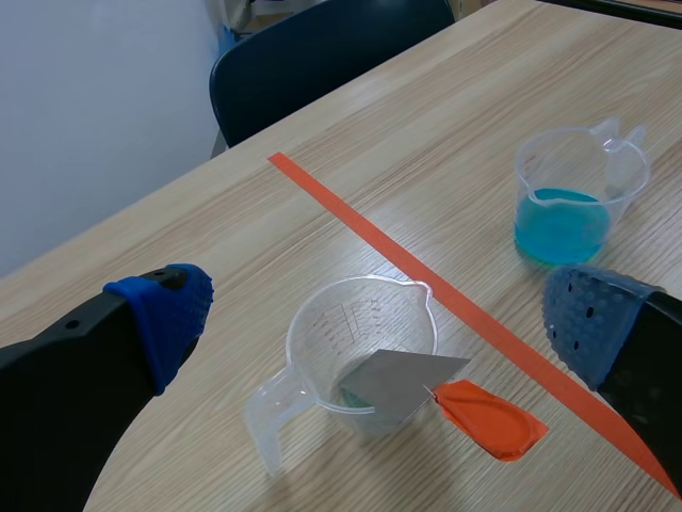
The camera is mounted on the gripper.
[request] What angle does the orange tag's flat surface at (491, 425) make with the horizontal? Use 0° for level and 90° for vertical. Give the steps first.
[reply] Normal (right, down, forward): (-0.54, -0.77, -0.33)
Up: (-0.17, -0.63, -0.75)
Result: 33°
